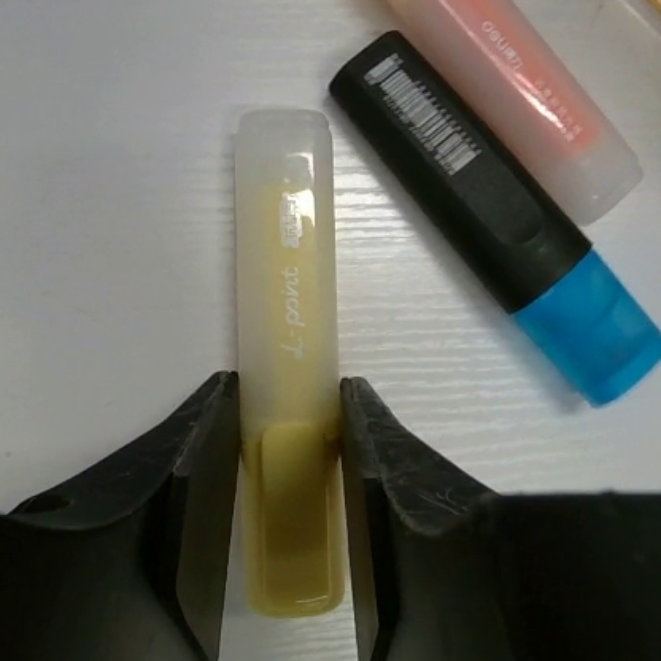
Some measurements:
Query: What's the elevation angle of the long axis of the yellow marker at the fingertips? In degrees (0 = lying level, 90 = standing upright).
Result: 2 degrees
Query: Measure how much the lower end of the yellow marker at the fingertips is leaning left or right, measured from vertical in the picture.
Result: right by 2 degrees
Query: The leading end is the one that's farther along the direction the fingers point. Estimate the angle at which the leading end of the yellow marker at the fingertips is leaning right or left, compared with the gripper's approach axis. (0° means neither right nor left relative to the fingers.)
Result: left by 2 degrees
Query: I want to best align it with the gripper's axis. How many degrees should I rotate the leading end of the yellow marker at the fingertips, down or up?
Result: turn it down by 34 degrees
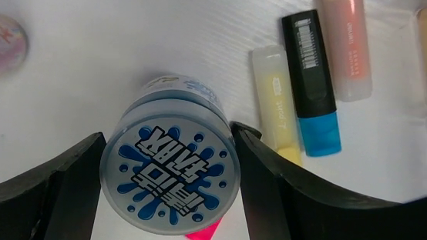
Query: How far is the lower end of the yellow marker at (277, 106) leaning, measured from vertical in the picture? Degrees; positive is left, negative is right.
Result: -9
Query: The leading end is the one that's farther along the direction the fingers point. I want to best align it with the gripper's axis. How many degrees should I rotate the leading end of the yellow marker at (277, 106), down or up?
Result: turn it down by 51 degrees
